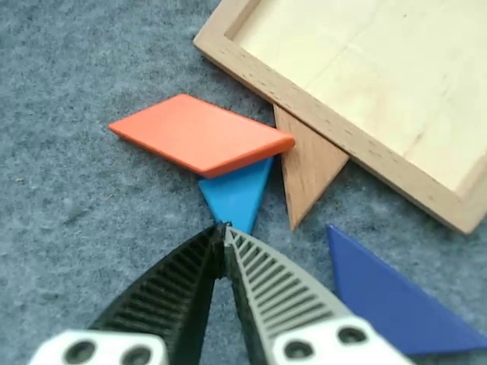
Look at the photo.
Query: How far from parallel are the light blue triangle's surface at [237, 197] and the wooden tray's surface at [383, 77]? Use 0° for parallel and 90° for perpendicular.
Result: 4 degrees
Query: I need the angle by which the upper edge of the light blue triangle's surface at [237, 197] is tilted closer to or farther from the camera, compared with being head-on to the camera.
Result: Farther from the camera by 4 degrees
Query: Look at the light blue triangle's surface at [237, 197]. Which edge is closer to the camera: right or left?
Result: The right edge
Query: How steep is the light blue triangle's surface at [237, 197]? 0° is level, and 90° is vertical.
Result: 4 degrees
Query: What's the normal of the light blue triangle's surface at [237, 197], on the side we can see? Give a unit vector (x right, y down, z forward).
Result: (-0.19, -0.11, -0.98)
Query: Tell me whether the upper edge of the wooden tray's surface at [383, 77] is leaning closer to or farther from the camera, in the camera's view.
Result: Farther from the camera
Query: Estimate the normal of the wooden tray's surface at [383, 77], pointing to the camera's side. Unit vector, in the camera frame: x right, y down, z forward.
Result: (-0.14, -0.07, -0.99)
